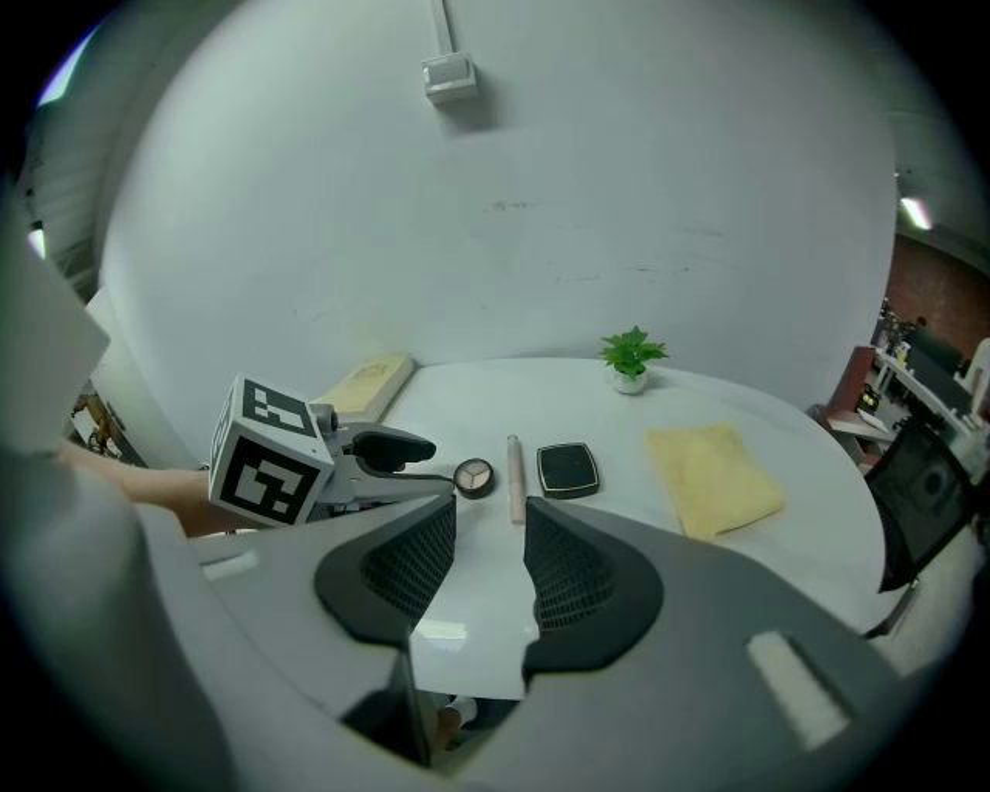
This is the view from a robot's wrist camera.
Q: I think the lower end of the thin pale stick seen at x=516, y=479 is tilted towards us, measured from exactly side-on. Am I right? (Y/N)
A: Y
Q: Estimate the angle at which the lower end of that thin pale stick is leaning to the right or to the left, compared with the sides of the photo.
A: right by 3 degrees
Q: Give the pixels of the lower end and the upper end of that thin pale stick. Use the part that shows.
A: x=518, y=525 and x=513, y=435
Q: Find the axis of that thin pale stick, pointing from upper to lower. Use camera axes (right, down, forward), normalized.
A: x=-0.01, y=0.60, z=-0.80
